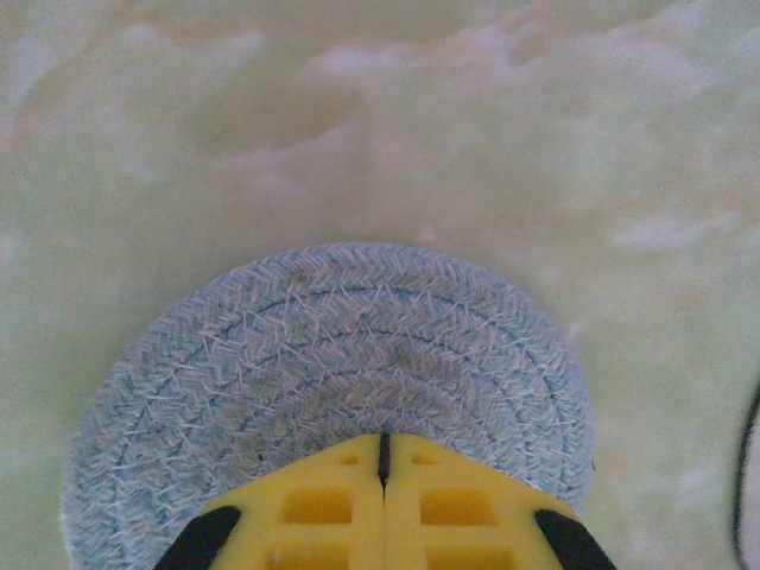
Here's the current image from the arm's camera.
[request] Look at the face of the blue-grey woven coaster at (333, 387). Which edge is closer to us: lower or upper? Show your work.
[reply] Normal (right, down, forward): (0.13, 0.22, -0.97)
Result: Upper
